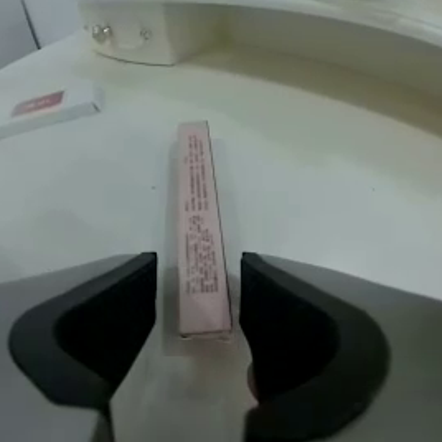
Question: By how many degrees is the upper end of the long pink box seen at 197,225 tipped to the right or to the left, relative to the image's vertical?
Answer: 4 degrees to the left

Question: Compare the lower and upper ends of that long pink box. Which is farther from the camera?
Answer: the upper end

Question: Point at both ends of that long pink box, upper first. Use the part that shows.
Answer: 191,122 and 206,337

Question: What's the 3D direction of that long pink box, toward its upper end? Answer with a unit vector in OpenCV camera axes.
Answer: (-0.12, -0.85, 0.51)

